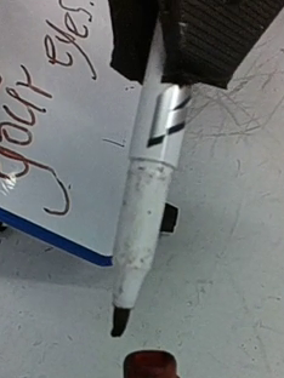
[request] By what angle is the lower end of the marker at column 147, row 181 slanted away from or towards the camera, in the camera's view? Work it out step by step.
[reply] Ends: lower column 120, row 337; upper column 176, row 25
Axis, upper to lower (right, down, forward): [-0.17, 0.98, -0.02]
Result: 3 degrees towards.
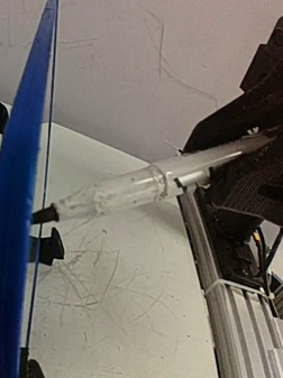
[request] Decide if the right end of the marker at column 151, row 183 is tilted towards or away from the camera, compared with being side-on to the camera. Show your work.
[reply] Ends: right column 269, row 139; left column 33, row 222
Axis, left to right (right, down, forward): [0.83, -0.28, 0.49]
Result: Away.
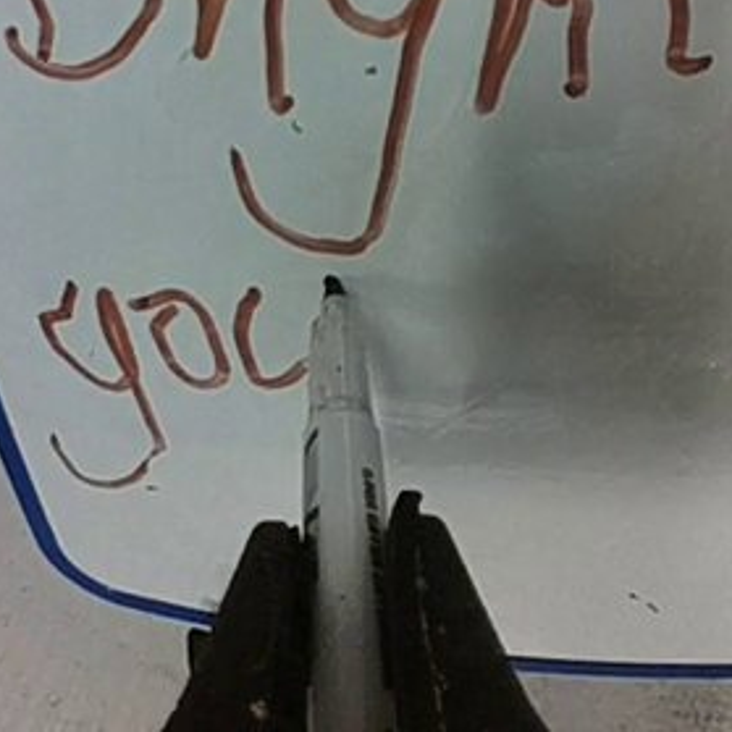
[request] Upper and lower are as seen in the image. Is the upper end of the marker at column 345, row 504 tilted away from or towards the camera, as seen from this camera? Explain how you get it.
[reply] Ends: upper column 338, row 276; lower column 353, row 731
Axis, lower to upper (right, down, forward): [-0.04, -0.54, 0.84]
Result: Away.
